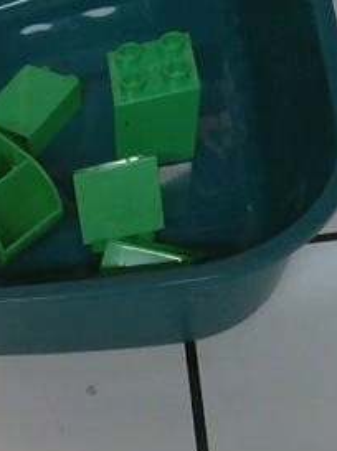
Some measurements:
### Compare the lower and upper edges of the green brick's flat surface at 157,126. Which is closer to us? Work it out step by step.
Normal (right, down, forward): (0.13, 0.77, -0.62)
Result: the upper edge

